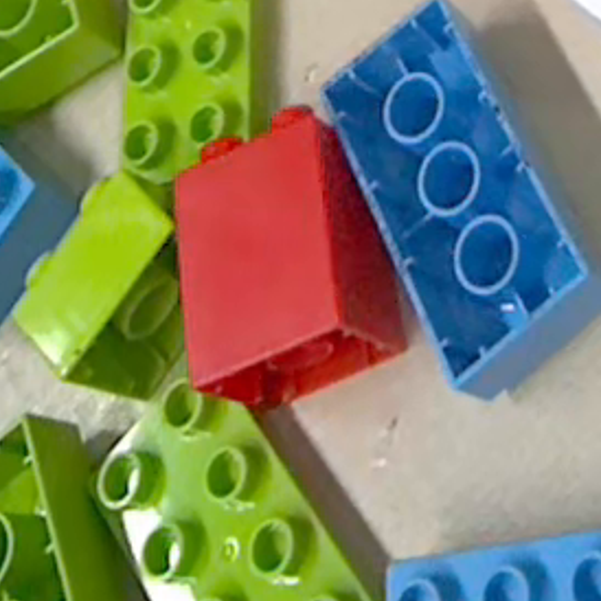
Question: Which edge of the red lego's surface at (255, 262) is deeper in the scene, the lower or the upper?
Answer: Upper

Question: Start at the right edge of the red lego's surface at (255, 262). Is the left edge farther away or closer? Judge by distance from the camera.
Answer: Farther away

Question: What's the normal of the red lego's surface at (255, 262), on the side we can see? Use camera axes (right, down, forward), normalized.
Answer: [-0.46, -0.19, -0.87]

